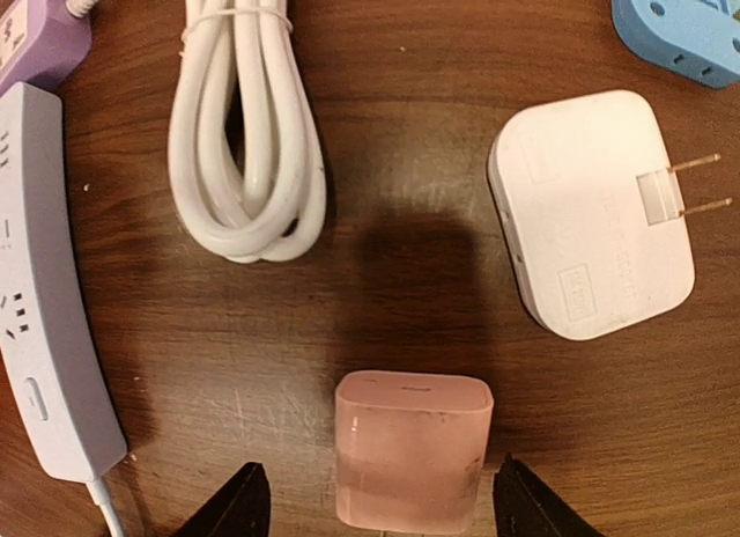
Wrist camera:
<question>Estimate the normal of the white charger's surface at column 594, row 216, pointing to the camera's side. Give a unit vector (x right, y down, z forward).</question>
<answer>x=-0.17, y=0.06, z=-0.98</answer>
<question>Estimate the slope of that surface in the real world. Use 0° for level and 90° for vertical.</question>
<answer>1 degree.</answer>
